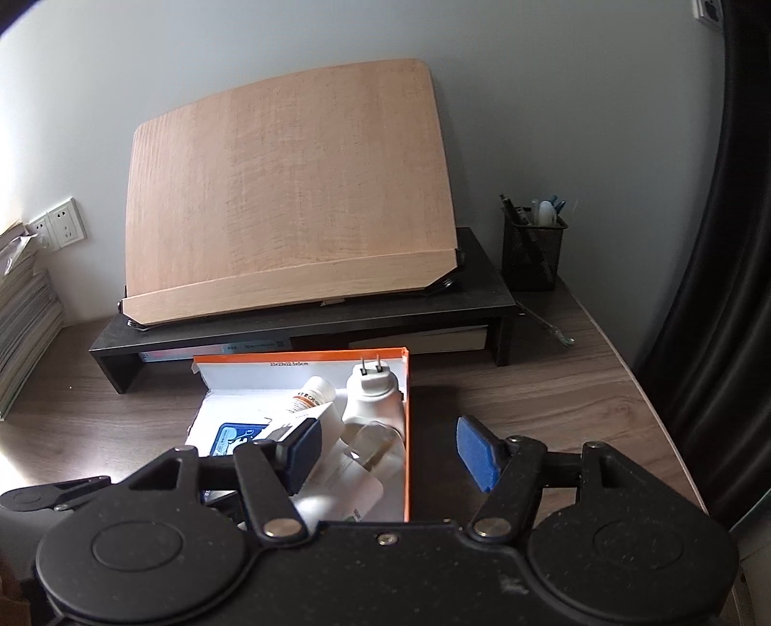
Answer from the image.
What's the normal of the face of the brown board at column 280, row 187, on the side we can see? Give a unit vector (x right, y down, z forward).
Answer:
(-0.03, 0.02, -1.00)
